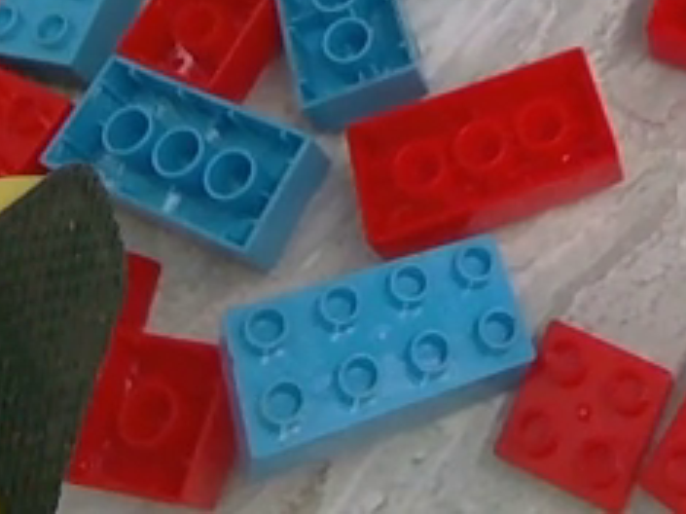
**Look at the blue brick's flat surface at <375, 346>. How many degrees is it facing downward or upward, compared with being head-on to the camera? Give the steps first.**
Normal (right, down, forward): x=0.09, y=-0.37, z=-0.92
Result: Up by 18°.

